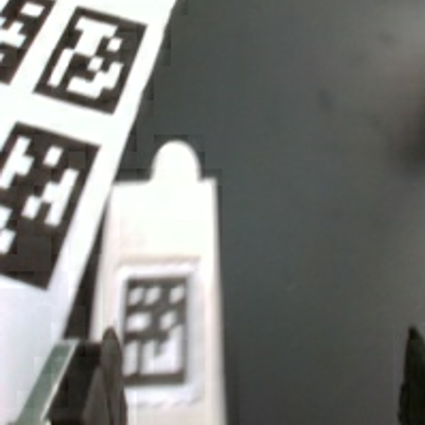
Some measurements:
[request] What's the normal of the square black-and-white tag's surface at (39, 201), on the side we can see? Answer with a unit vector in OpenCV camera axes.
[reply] [-0.06, -0.62, -0.79]
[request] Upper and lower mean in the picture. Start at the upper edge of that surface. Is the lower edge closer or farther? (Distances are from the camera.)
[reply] Closer
